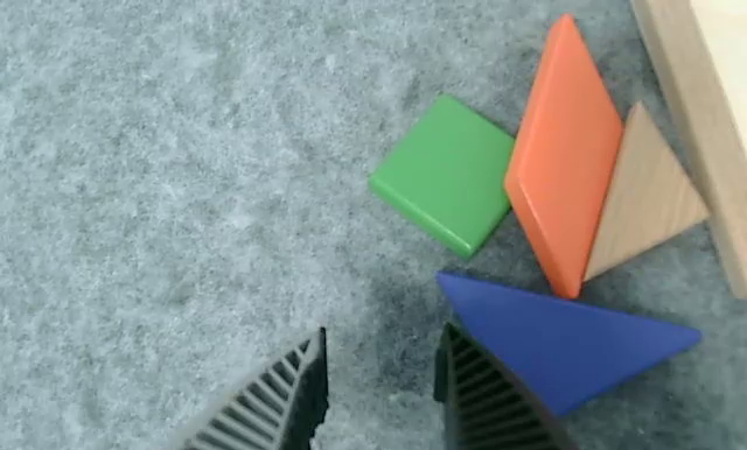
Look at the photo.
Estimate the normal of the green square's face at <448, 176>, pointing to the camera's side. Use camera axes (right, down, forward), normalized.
x=-0.15, y=-0.28, z=-0.95
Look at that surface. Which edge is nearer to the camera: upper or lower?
Lower
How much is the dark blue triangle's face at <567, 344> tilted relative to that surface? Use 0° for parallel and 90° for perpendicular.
5 deg
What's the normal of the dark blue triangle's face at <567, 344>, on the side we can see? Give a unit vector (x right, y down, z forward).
x=-0.21, y=-0.23, z=-0.95
